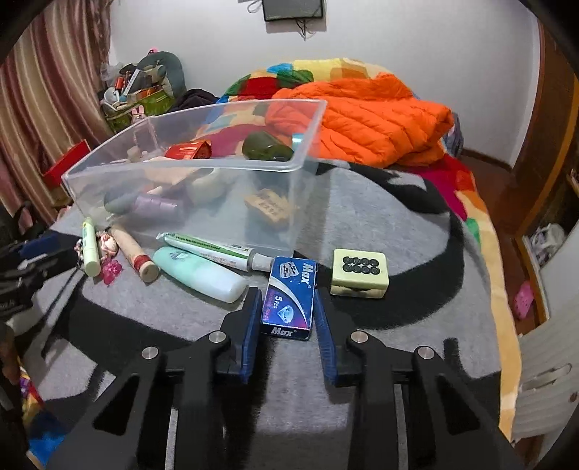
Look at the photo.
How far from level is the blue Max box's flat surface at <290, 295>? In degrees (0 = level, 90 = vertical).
6 degrees
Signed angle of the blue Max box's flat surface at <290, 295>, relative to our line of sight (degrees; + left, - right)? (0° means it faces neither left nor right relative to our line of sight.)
-5
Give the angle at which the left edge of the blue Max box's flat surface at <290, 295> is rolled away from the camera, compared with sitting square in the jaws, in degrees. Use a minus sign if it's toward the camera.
-3
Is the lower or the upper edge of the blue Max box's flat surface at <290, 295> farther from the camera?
upper
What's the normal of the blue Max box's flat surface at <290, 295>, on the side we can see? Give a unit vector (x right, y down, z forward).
x=0.07, y=-0.68, z=-0.73
